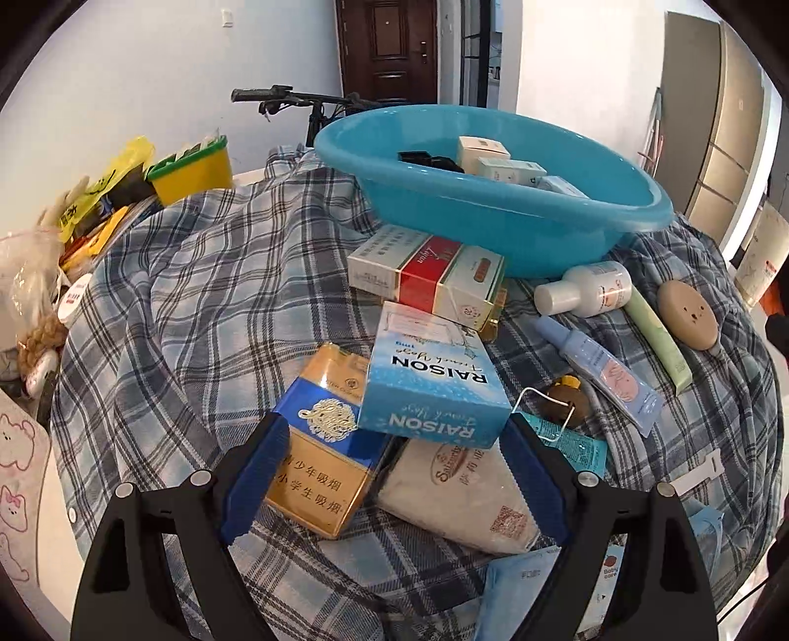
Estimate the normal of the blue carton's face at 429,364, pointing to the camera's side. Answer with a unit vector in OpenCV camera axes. (0.20, -0.90, -0.38)
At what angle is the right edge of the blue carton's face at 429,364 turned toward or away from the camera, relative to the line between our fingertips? away from the camera by 11°
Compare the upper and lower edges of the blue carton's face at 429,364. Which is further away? the upper edge
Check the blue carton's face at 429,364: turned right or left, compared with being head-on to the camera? right
